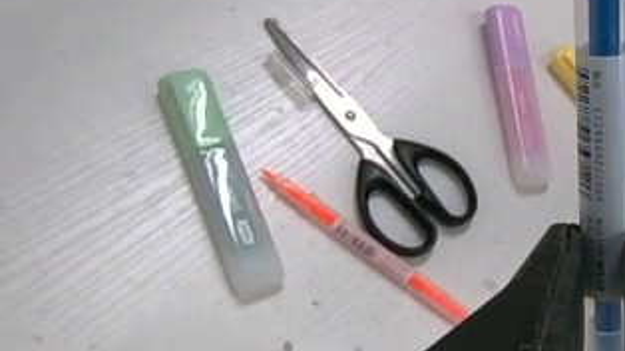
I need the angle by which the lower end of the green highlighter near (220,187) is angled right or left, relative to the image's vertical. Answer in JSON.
{"direction": "right", "degrees": 21}
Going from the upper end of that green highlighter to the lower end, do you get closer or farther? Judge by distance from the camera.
Closer
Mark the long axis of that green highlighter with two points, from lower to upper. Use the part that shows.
(262,297) and (177,72)
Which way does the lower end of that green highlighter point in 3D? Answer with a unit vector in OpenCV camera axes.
[0.34, 0.90, -0.26]
